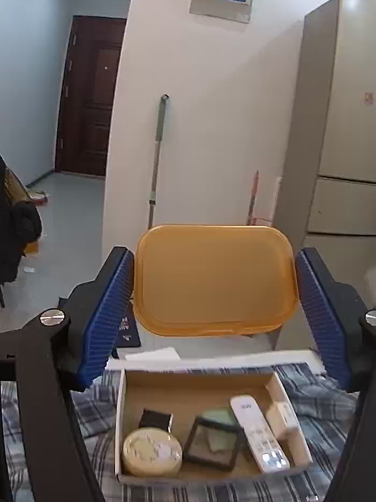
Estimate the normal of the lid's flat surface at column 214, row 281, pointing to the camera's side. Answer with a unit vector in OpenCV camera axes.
x=0.14, y=-0.21, z=-0.97

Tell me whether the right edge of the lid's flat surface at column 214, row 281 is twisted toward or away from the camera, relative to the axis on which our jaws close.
Away.

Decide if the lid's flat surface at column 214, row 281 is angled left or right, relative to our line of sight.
Right.

